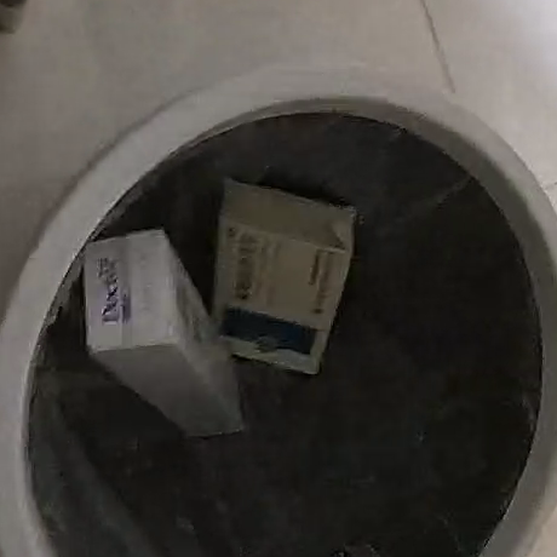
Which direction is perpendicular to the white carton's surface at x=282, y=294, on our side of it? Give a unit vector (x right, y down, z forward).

[-0.18, 0.73, -0.65]

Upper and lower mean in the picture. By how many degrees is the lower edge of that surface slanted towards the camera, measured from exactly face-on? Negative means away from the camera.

-49

